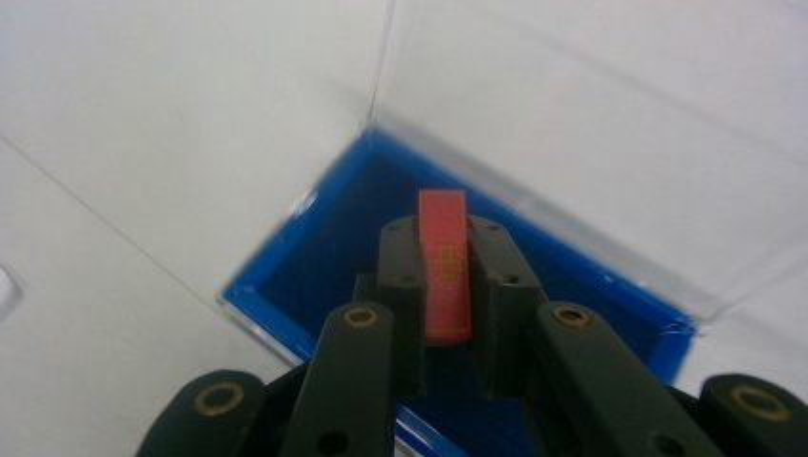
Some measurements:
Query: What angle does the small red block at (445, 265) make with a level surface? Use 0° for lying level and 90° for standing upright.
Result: 2 deg
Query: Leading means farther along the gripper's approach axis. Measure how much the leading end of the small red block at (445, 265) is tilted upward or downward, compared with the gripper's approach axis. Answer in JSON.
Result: {"direction": "up", "degrees": 49}
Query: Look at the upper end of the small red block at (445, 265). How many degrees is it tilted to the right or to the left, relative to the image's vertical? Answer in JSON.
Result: {"direction": "left", "degrees": 3}
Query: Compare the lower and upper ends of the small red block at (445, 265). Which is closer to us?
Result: lower
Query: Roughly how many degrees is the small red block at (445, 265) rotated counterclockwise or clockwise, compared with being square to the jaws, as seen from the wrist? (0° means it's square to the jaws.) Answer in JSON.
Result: {"direction": "CCW", "degrees": 2}
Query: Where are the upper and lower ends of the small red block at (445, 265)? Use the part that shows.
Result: (440, 188) and (450, 345)
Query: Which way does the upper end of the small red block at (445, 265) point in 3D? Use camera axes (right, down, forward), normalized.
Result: (-0.02, -0.92, 0.40)
